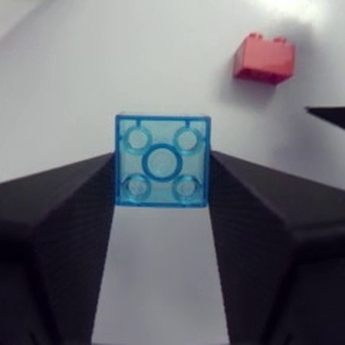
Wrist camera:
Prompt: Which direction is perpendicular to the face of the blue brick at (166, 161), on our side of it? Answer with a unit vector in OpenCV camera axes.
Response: [0.02, 0.16, -0.99]

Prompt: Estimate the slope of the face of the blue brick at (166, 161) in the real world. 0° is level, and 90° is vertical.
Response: 4 deg

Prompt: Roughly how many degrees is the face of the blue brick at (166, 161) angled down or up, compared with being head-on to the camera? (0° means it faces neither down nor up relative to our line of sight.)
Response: 8 deg down

